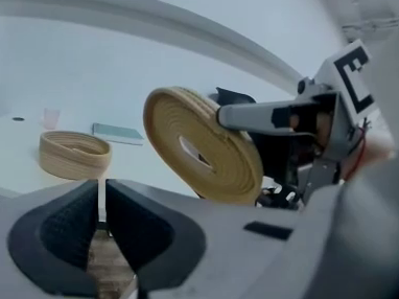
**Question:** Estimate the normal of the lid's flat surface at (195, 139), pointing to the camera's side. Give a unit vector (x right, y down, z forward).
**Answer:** x=-0.56, y=0.50, z=-0.65

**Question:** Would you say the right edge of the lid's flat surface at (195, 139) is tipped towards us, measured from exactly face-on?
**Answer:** yes

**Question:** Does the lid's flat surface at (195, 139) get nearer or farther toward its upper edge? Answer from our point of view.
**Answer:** nearer

